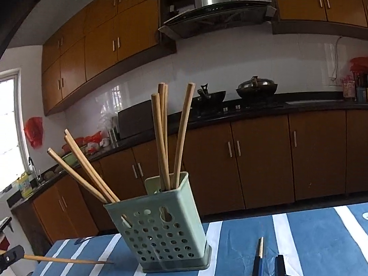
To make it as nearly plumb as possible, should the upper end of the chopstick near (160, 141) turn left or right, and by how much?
Turn it 6 degrees left.
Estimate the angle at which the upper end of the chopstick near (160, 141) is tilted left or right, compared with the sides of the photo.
7 degrees left.
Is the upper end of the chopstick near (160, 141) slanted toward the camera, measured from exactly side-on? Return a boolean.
True
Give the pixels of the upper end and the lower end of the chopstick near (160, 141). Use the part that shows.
(156, 93) and (167, 190)
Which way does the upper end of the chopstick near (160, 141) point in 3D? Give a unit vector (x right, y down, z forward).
x=-0.05, y=-0.85, z=-0.52
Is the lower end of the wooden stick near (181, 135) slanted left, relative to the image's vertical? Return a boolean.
True
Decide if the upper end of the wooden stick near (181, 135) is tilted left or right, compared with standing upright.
Right.
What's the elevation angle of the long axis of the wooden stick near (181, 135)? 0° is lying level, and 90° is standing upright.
66 degrees.
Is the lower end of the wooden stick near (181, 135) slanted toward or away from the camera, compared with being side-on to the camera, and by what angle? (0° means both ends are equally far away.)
20 degrees away.
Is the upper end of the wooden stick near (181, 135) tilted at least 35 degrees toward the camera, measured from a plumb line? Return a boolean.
False
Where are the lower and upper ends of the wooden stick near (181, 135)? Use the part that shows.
(175, 188) and (192, 82)
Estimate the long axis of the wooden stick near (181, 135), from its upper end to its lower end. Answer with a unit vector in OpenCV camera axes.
x=-0.12, y=0.94, z=0.33
